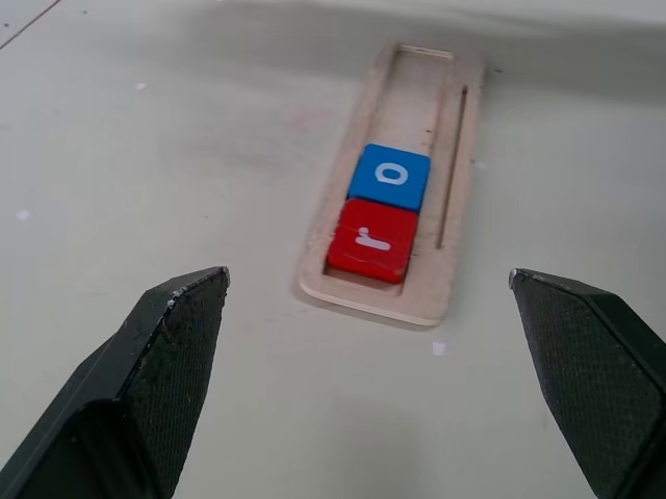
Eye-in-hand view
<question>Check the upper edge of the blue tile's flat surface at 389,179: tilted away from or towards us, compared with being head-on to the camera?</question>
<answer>away</answer>
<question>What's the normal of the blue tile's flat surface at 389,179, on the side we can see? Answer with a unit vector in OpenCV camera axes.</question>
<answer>x=-0.04, y=-0.48, z=-0.88</answer>
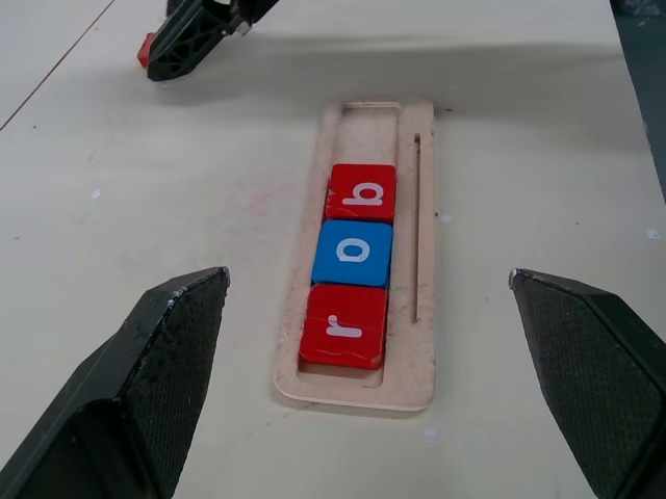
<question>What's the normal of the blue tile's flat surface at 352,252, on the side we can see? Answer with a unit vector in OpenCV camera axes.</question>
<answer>x=-0.13, y=-0.53, z=-0.84</answer>
